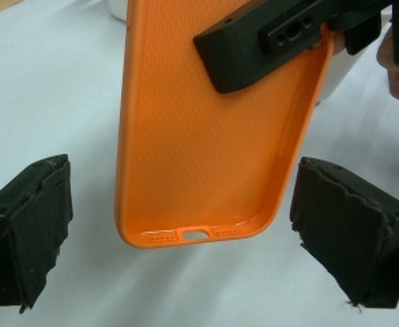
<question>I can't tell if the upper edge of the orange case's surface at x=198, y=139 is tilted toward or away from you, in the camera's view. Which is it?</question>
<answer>Toward.</answer>
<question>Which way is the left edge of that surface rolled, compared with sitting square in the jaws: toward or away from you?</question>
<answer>Toward.</answer>
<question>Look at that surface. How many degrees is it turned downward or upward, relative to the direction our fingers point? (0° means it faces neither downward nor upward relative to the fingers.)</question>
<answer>Down by 9°.</answer>
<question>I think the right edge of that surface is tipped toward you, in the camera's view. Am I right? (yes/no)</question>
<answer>No.</answer>
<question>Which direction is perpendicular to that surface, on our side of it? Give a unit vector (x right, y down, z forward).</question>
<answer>x=0.38, y=0.44, z=-0.82</answer>
